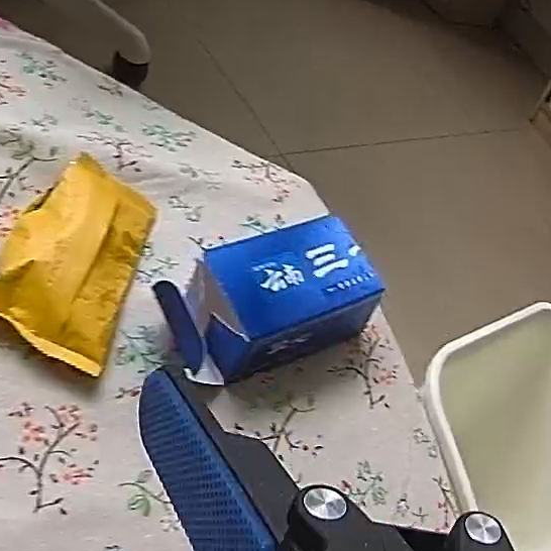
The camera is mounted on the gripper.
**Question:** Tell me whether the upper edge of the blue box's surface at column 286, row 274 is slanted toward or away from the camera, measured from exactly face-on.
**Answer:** Away.

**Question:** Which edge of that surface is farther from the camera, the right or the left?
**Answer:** Right.

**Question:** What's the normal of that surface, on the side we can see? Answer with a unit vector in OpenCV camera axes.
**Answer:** x=0.43, y=-0.53, z=-0.73

